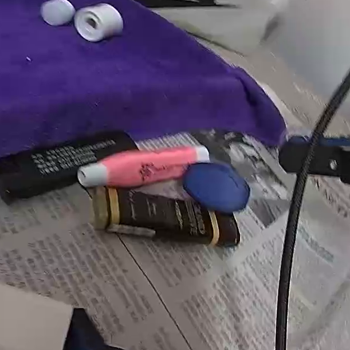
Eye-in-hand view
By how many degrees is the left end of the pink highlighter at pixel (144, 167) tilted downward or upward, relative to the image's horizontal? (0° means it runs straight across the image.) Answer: Down by 10 deg
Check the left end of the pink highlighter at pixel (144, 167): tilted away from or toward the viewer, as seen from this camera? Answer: Toward
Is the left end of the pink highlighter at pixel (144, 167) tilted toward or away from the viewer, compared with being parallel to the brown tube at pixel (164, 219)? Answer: Toward
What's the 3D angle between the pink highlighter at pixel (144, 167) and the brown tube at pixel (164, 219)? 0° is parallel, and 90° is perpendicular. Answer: 26 deg
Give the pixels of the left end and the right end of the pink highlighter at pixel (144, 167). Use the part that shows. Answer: (78, 179) and (209, 156)
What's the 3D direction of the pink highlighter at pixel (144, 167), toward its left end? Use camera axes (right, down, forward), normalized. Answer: (-0.70, 0.14, -0.70)
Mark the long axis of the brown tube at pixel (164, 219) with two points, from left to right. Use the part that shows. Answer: (86, 205) and (241, 234)
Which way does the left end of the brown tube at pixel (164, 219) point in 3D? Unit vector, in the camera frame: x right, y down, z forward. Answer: (-0.88, -0.18, -0.43)
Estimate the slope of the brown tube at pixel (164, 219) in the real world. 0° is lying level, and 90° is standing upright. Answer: 0 deg
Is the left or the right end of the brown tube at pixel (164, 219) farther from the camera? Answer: Right
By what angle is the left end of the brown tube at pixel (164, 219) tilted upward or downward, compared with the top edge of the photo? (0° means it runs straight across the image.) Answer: Up by 11 deg
